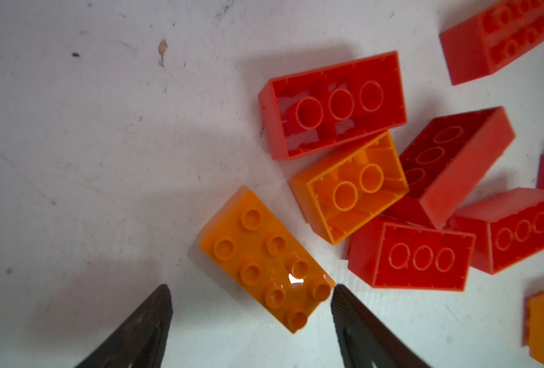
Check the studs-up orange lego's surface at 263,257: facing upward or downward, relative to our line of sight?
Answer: Downward.
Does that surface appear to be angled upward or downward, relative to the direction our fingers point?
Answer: Upward.
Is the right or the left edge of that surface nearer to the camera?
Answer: The left edge.
